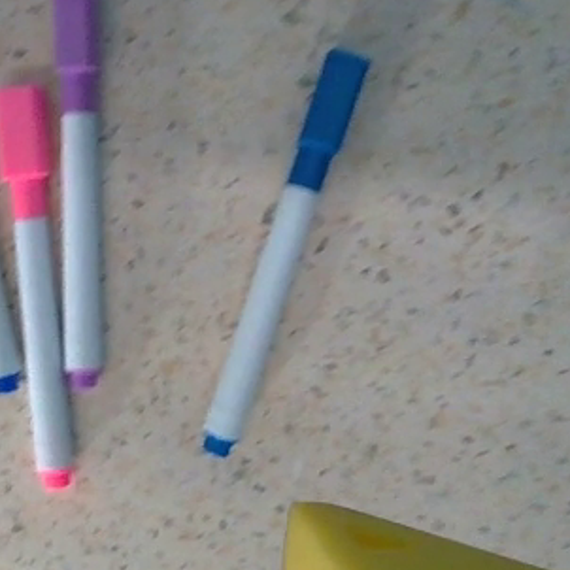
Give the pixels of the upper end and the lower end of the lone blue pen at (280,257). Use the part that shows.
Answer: (348,51) and (214,455)
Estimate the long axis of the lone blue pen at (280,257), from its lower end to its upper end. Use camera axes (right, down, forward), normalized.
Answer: [0.31, -0.95, -0.07]
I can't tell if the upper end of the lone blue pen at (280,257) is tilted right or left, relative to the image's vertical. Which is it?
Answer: right
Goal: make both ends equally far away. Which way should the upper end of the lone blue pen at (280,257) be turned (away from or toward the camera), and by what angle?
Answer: turn it 2 degrees away from the camera
